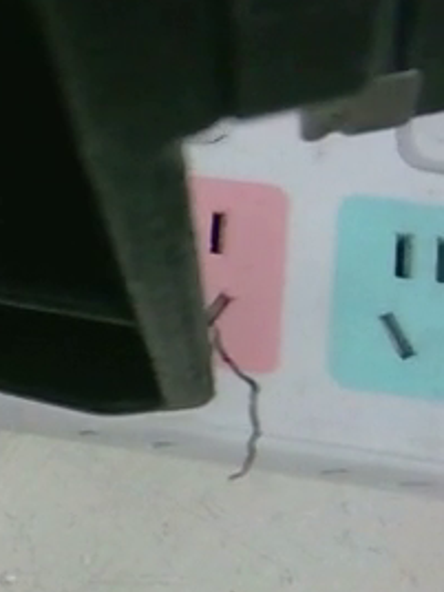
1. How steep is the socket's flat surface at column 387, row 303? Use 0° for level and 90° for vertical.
4°
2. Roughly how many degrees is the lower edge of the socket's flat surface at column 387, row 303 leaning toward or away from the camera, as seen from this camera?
6° toward the camera
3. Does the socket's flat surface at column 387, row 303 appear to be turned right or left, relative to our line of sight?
right
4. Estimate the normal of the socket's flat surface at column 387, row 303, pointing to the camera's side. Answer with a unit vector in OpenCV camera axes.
x=0.51, y=-0.09, z=-0.85
